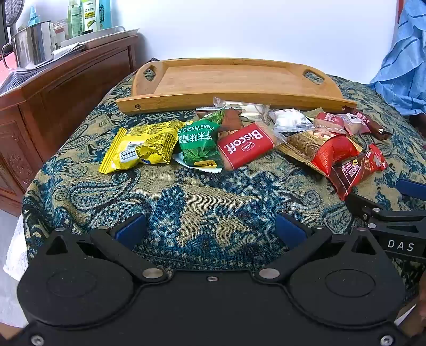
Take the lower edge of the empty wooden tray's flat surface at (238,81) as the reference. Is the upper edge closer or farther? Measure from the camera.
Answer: farther
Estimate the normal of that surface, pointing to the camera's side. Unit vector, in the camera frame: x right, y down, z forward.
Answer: x=0.00, y=-0.73, z=-0.68
